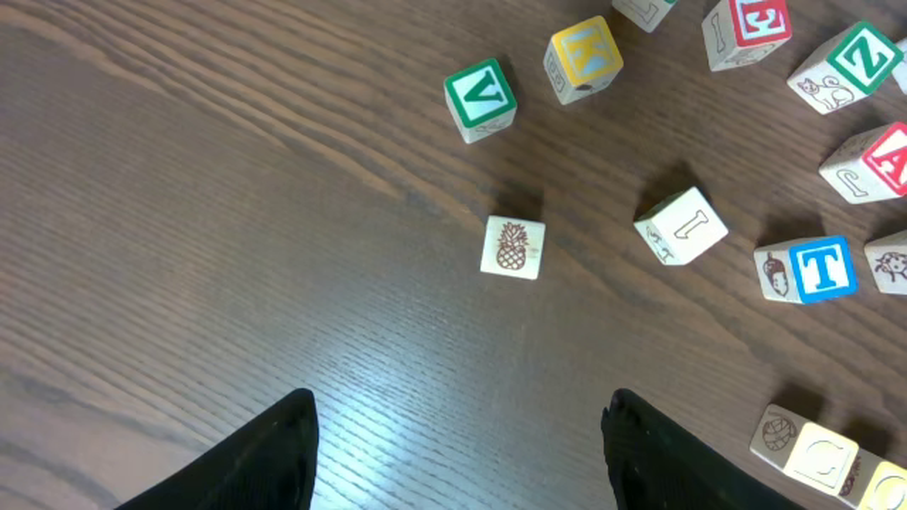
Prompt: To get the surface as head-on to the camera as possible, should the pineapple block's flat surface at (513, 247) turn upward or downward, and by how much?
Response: turn it 2 degrees downward

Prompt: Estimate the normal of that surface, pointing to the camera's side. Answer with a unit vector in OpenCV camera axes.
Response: x=-0.05, y=-0.02, z=-1.00

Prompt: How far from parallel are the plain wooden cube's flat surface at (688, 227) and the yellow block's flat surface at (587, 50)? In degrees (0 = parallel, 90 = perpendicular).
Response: 1 degree

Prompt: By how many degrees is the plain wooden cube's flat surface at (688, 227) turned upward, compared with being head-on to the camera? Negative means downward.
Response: 4

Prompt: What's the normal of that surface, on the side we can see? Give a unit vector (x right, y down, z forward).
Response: x=-0.06, y=-0.01, z=-1.00

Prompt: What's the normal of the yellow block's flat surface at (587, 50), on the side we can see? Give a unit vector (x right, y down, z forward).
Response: x=-0.04, y=-0.01, z=-1.00

